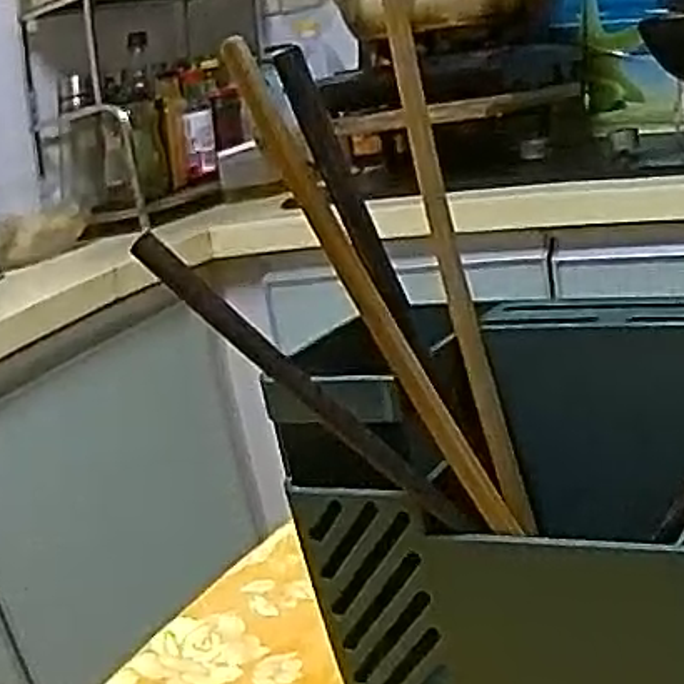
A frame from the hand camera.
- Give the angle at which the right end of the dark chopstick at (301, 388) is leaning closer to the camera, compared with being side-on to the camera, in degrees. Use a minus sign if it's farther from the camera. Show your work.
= Ends: right (472, 534); left (138, 238)
Axis, left to right (right, down, forward): [0.75, 0.66, 0.10]
Result: -6
